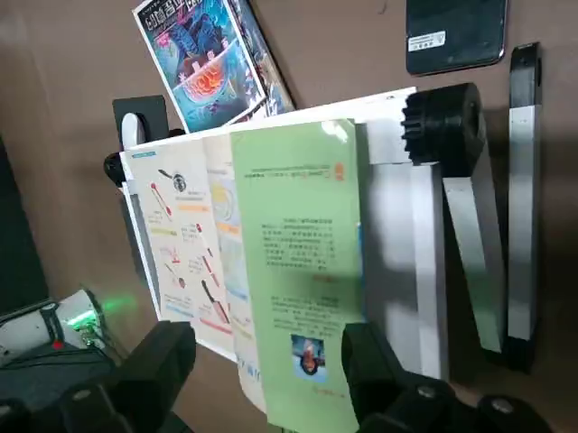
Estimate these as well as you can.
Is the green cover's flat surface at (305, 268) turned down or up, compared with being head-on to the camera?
Down

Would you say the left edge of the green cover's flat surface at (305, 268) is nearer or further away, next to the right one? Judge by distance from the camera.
Further away

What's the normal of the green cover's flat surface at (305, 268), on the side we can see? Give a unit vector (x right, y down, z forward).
[-0.46, 0.24, -0.85]

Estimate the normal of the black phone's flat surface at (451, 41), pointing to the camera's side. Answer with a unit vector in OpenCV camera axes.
[-0.68, 0.24, -0.70]

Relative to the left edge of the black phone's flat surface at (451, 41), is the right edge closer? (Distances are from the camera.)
Yes

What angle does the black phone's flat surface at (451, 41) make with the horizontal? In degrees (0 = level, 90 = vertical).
0°

